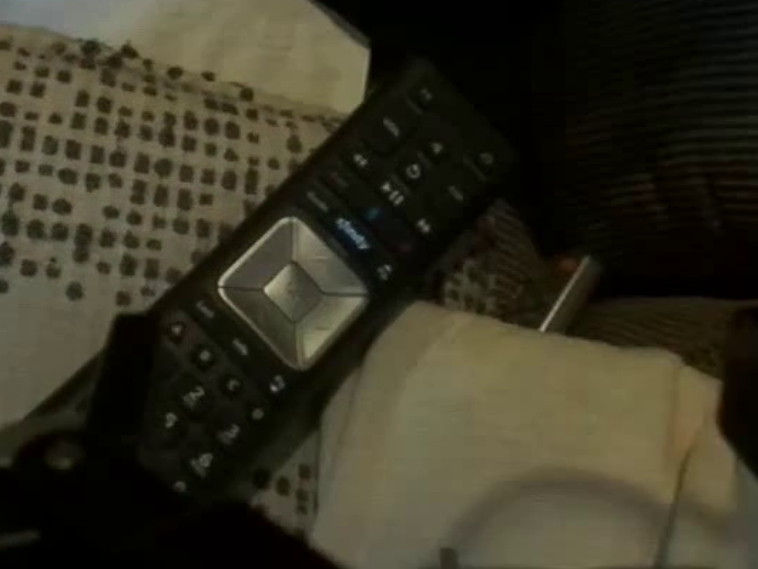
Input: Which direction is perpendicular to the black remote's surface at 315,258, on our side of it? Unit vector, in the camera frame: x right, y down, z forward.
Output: [0.39, -0.24, -0.89]
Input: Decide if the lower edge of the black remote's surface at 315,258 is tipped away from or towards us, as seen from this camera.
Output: Towards
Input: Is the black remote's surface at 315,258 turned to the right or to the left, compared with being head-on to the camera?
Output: Right
